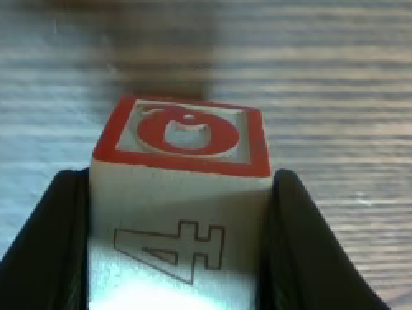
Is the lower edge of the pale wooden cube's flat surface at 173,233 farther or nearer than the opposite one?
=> farther
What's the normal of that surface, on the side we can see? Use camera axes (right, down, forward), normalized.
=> x=0.05, y=0.37, z=-0.93
